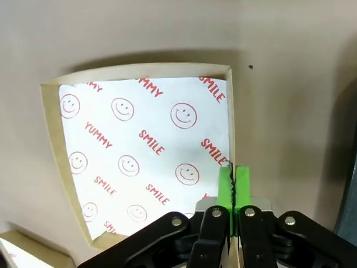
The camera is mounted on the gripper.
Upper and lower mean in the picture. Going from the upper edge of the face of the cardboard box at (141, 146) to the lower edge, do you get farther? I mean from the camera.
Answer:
Yes.
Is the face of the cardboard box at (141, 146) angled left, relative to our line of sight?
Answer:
Yes.
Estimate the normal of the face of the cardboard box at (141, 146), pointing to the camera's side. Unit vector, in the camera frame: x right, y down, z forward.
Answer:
[-0.27, 0.35, -0.90]
